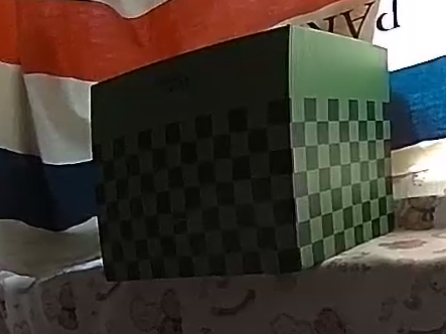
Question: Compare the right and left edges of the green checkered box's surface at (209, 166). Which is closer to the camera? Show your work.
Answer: Normal (right, down, forward): x=-0.63, y=0.08, z=-0.77
Result: the right edge

